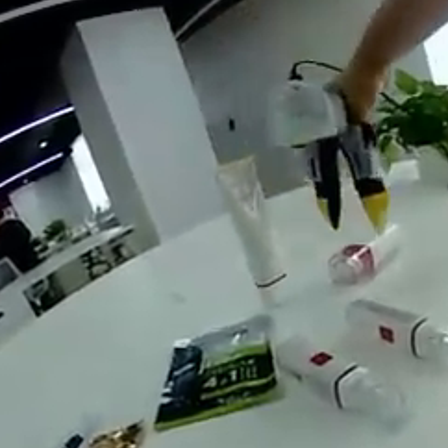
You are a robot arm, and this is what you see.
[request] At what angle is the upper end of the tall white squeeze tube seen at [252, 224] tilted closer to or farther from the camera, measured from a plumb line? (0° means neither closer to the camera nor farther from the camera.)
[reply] 8 degrees farther
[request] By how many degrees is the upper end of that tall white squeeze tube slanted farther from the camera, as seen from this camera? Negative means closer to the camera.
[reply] -3
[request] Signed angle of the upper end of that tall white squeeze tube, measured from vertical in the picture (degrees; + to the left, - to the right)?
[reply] 17
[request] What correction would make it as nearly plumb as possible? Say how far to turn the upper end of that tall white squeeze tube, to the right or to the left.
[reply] turn it 1 degree left
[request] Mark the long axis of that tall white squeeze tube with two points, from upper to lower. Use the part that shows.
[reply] [233, 161] and [271, 289]
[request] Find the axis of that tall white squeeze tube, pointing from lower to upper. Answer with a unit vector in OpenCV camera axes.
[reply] [-0.30, -0.95, -0.03]
